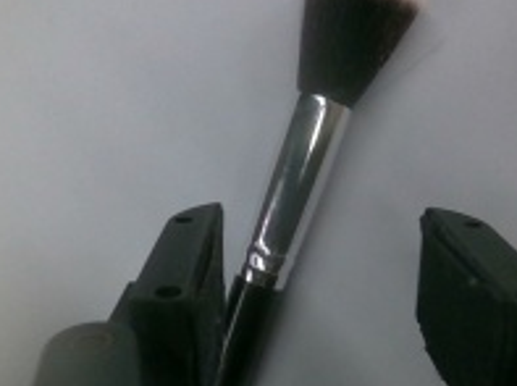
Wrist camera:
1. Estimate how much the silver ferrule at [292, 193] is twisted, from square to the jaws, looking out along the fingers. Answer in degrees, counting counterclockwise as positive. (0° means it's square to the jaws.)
-19
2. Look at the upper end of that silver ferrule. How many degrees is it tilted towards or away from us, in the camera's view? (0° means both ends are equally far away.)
Towards by 6 degrees
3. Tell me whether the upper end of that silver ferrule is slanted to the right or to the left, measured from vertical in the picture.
Right
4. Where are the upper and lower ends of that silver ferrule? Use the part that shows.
[326, 98] and [259, 286]
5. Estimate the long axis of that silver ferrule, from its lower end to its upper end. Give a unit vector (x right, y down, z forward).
(0.32, -0.94, -0.13)
